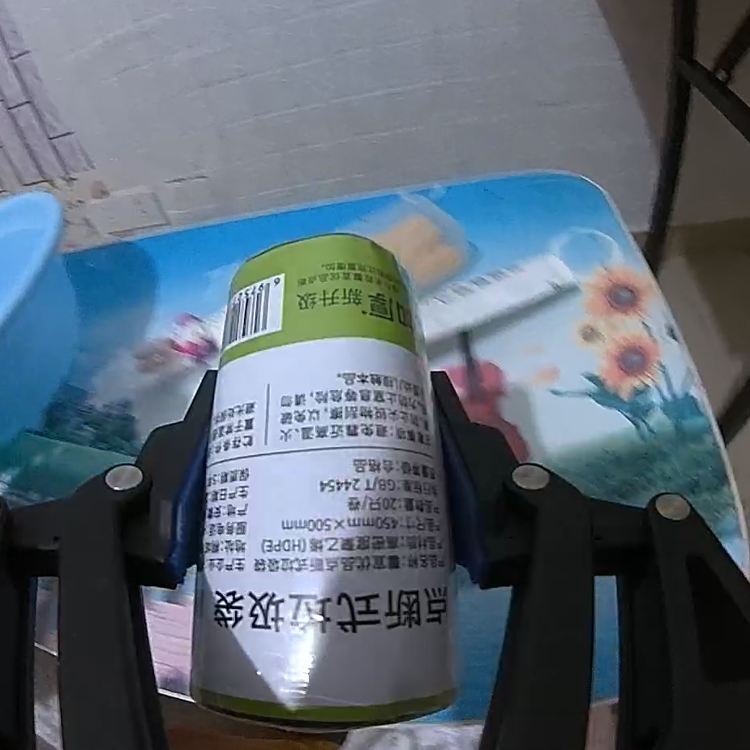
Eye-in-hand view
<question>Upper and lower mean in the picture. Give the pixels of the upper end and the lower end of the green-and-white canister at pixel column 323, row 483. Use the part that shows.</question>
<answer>column 325, row 234 and column 321, row 726</answer>
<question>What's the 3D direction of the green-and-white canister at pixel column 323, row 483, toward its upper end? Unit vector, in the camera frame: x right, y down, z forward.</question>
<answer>x=-0.05, y=-0.90, z=0.43</answer>
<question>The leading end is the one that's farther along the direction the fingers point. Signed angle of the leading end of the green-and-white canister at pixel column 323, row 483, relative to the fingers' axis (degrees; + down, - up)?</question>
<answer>-35</answer>
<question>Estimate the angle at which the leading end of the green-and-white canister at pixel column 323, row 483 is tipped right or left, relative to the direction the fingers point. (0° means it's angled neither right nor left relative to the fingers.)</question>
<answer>0 degrees</answer>
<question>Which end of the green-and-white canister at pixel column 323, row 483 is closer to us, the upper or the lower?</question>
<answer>the lower end</answer>
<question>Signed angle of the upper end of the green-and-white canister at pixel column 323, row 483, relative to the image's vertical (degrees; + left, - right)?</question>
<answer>0</answer>
